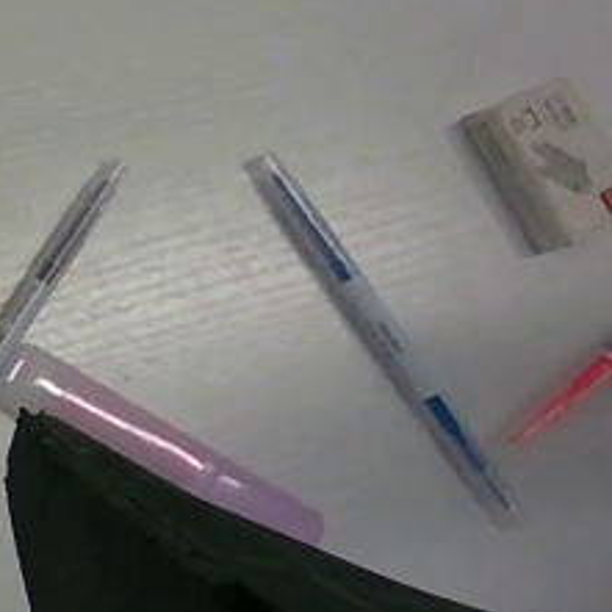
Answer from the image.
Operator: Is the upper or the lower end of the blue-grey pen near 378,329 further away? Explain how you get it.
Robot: Ends: upper 258,157; lower 513,522
Axis, lower to upper (right, down, forward): [-0.52, -0.84, -0.13]
Result: The lower end
